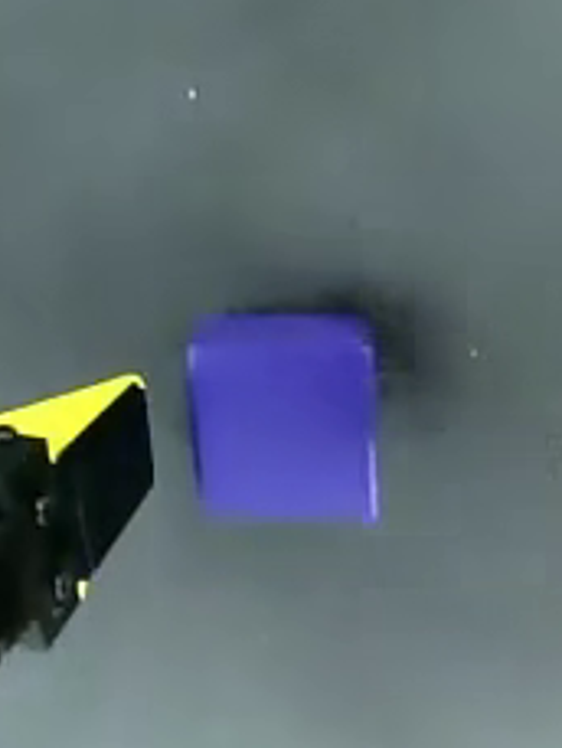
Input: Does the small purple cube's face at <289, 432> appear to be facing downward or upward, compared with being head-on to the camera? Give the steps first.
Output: Normal (right, down, forward): [-0.04, 0.27, -0.96]
Result: down
